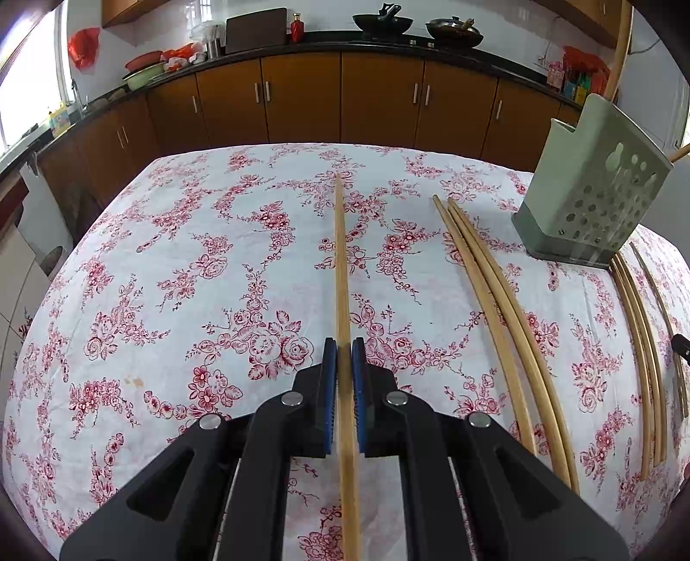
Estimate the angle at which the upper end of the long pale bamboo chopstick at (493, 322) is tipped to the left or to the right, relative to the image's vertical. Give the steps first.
Ends: upper (434, 195); lower (529, 455)
Result: 20° to the left

